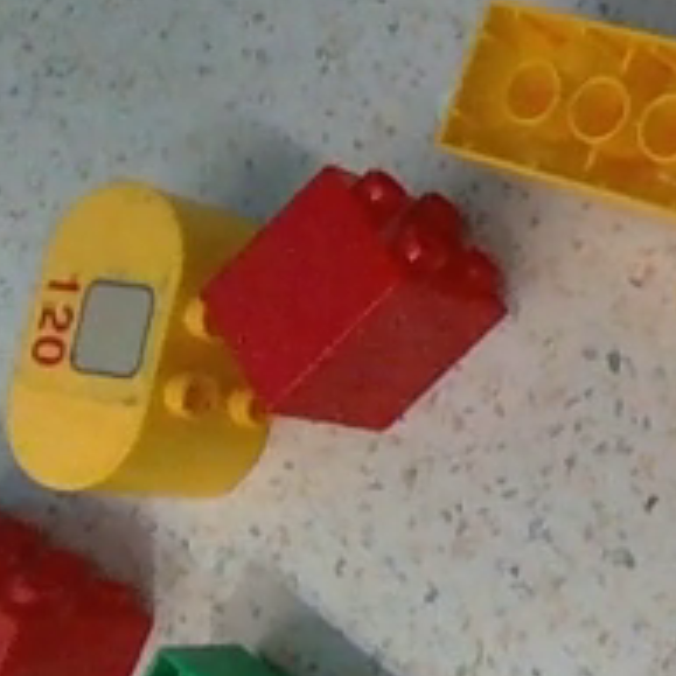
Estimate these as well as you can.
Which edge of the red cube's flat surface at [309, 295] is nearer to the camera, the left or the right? Right
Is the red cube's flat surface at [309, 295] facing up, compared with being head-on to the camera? Yes
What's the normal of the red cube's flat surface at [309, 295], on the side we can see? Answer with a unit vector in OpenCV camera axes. (-0.66, -0.18, -0.73)
